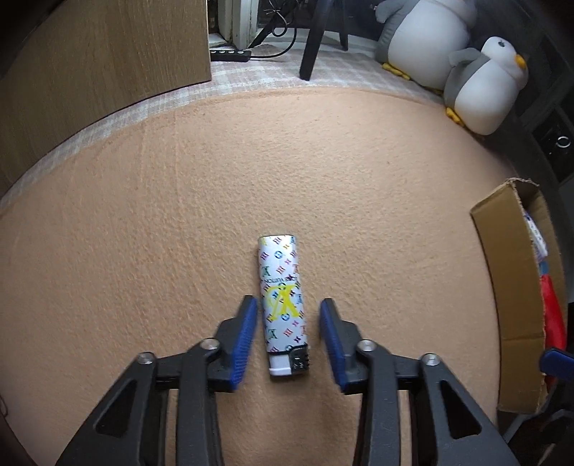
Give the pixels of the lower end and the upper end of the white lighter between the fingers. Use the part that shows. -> <289, 376> and <277, 235>
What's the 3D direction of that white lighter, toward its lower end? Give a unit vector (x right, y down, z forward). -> x=0.08, y=0.94, z=-0.33
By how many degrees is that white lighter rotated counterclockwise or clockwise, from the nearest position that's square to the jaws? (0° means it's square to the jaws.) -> 5 degrees counterclockwise
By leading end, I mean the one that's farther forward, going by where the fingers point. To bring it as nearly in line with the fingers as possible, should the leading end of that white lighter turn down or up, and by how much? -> turn it 57 degrees down
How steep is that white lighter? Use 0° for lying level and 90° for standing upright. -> 1 degree
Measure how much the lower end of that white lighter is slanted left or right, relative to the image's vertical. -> 4 degrees right
